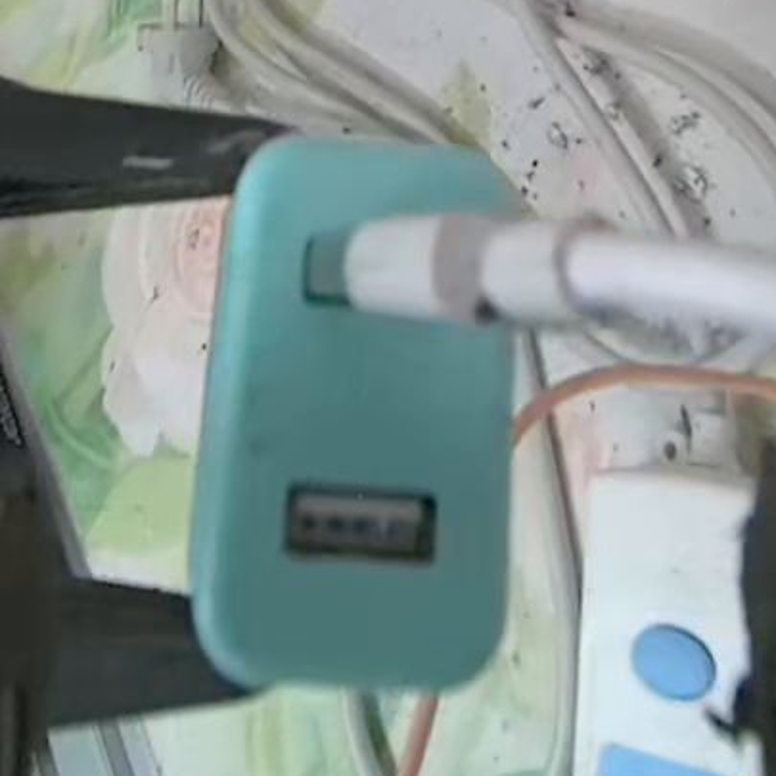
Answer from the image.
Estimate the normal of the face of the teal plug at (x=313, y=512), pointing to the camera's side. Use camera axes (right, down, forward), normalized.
[0.18, 0.16, -0.97]
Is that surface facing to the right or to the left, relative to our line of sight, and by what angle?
8 deg to the right.
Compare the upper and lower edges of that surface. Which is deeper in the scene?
The lower edge.
